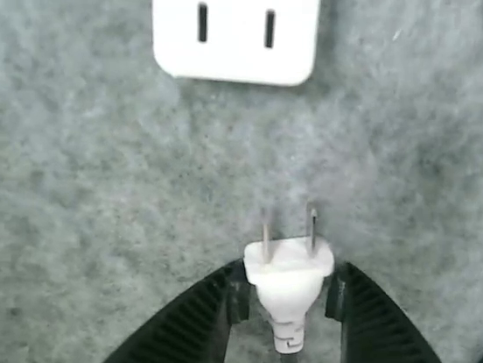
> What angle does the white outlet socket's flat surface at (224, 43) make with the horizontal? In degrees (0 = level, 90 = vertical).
3 deg
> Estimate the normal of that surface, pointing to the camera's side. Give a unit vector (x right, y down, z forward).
x=0.02, y=0.30, z=-0.95
